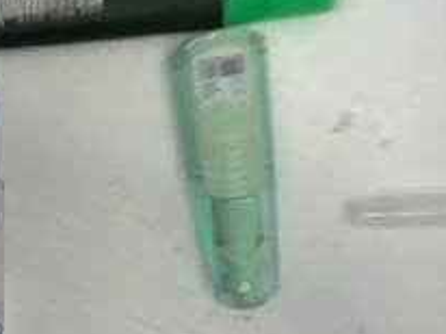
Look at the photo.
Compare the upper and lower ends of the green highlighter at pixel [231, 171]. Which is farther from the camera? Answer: Lower
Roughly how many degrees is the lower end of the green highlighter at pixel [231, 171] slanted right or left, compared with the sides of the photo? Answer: 7 degrees right
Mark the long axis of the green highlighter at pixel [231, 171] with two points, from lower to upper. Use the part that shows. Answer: [247, 307] and [215, 32]
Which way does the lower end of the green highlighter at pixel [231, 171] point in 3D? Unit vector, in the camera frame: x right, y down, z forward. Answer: (0.13, 0.98, 0.18)
